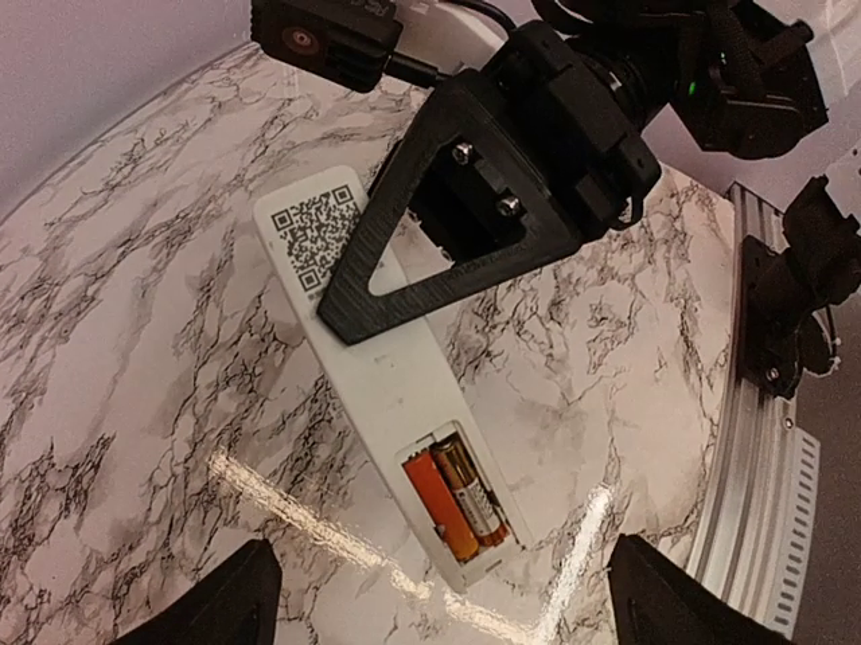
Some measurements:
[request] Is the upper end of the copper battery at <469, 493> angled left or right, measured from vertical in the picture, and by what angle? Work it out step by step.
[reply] Ends: upper <442, 440>; lower <497, 544>
Result: 28 degrees left
